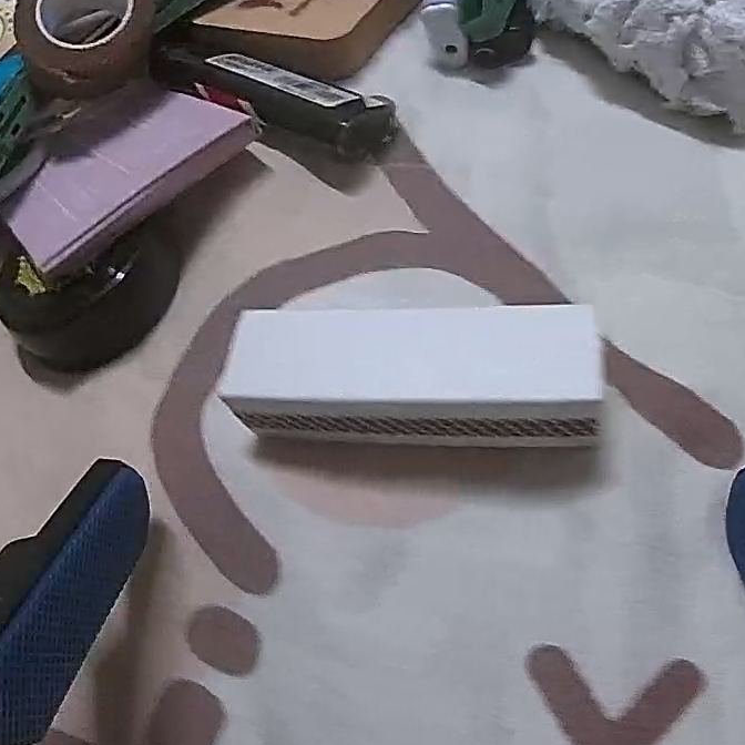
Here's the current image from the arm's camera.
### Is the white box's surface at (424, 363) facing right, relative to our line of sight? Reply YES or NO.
NO

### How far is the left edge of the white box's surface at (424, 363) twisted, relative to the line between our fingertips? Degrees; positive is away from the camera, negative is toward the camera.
7

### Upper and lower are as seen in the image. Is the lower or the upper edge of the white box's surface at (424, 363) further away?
the upper edge

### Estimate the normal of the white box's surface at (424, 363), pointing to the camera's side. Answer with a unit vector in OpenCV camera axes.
[-0.21, -0.47, -0.86]

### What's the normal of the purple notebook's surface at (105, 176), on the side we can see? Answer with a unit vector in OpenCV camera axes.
[-0.27, -0.62, -0.74]

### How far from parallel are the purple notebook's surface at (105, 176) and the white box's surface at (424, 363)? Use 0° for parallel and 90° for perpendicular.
12 degrees

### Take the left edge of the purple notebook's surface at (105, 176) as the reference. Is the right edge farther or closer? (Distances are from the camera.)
closer

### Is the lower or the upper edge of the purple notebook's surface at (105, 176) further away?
the upper edge

